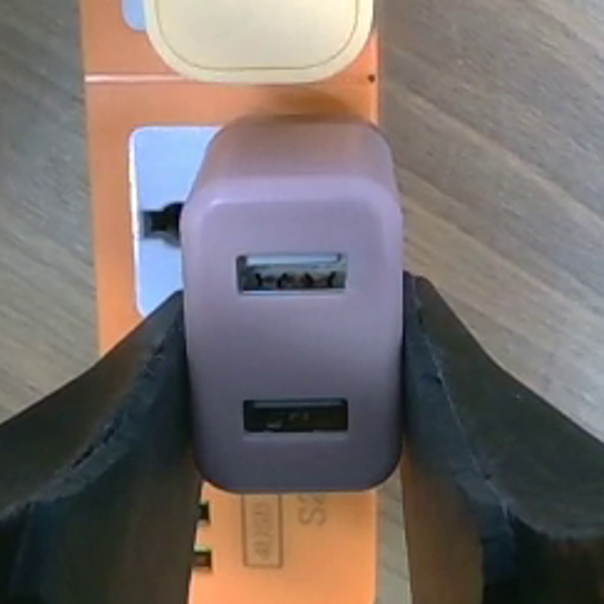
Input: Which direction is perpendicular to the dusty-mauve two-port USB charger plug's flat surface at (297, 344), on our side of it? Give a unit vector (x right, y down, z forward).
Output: [0.01, 0.33, -0.94]
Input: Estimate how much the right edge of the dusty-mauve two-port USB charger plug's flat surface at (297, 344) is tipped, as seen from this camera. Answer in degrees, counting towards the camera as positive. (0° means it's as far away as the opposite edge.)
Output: 0
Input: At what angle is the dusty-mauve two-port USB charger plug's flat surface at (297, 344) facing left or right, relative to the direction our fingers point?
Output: 3 degrees right
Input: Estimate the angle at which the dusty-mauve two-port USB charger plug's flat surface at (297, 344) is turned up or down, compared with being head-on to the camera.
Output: 22 degrees down
